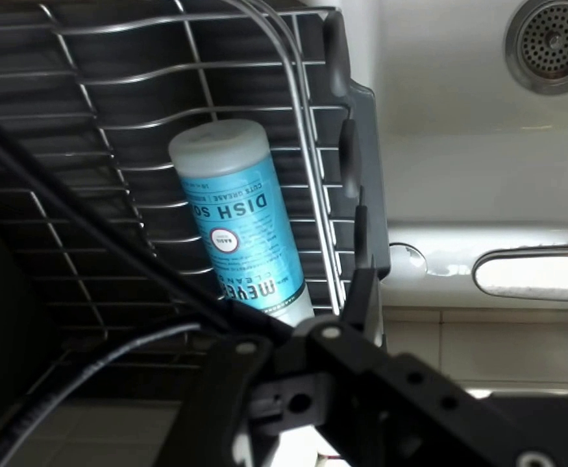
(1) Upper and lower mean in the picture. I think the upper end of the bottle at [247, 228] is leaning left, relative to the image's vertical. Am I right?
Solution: yep
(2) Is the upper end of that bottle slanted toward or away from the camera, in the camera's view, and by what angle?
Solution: 27° toward
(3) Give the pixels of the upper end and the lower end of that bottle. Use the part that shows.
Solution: [210, 122] and [283, 328]
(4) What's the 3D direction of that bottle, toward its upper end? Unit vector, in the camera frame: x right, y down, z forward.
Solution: (-0.25, -0.85, -0.46)
